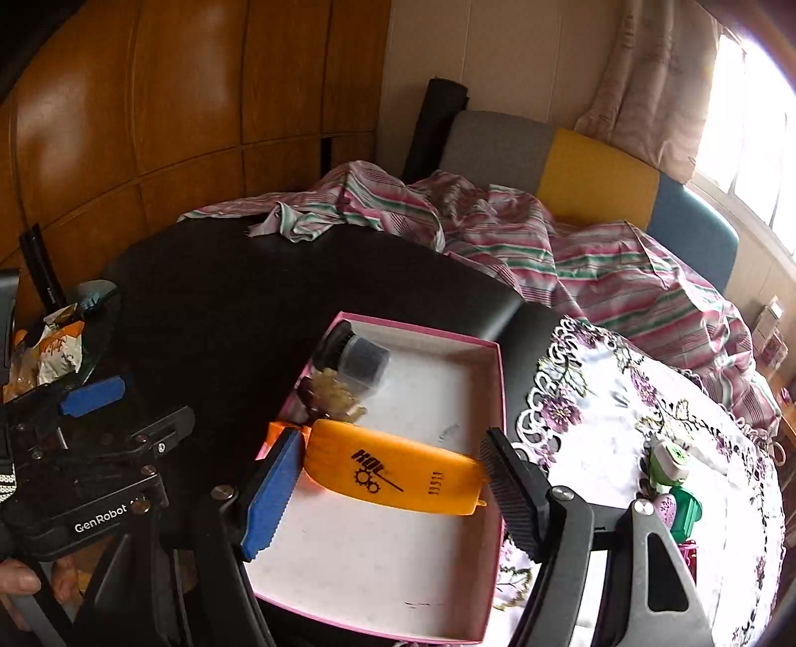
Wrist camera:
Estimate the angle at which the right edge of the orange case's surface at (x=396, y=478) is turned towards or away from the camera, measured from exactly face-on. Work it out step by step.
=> Normal (right, down, forward): (0.01, -0.31, -0.95)
Result: 0 deg
